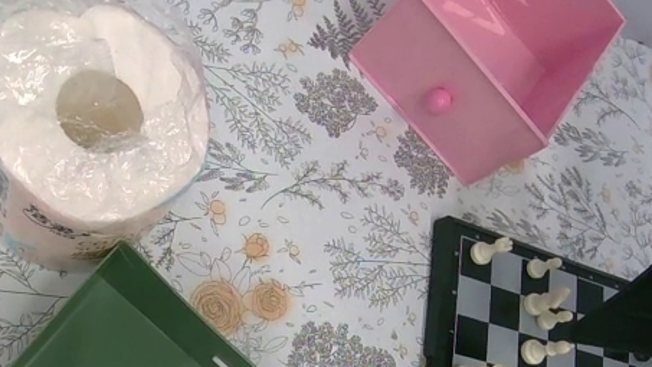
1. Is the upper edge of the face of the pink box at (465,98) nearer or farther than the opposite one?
Nearer
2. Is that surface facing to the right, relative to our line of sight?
No
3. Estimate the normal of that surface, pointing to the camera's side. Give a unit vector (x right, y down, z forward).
x=-0.48, y=0.61, z=-0.62
